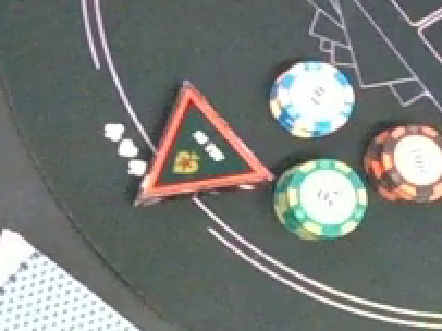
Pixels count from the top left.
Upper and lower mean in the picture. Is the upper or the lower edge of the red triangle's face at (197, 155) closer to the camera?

the lower edge

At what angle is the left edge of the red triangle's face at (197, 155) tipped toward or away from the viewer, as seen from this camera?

toward the viewer by 7°

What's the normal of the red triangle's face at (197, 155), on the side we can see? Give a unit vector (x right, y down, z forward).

[0.14, -0.34, -0.93]

